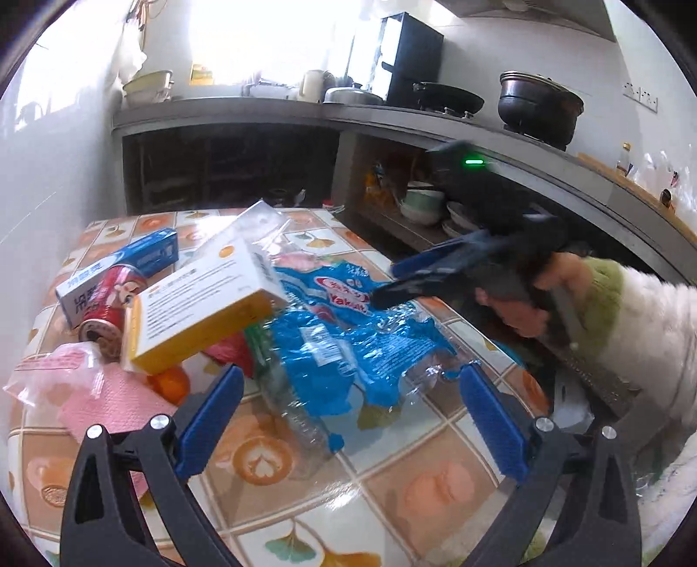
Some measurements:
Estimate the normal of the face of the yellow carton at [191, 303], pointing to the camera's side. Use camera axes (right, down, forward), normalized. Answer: (-0.11, -0.65, -0.75)
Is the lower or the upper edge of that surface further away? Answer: upper
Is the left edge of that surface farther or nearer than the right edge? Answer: farther
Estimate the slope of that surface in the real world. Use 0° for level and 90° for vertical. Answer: 22°
